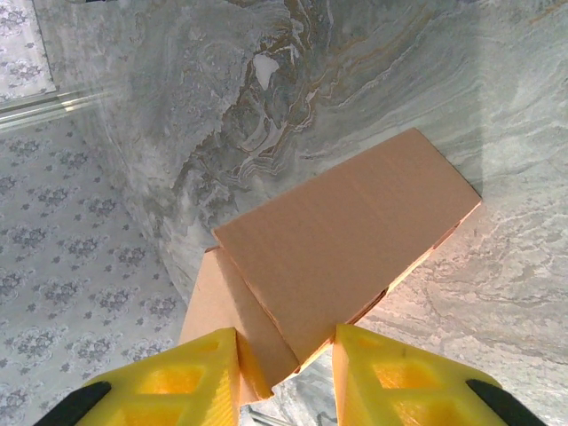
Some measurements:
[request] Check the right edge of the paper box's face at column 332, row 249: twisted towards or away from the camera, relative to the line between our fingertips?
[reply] away from the camera
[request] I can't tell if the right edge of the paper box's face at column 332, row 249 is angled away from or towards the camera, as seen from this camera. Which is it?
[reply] away from the camera
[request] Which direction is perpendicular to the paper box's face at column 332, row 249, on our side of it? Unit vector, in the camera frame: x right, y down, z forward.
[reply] [0.32, -0.46, -0.83]
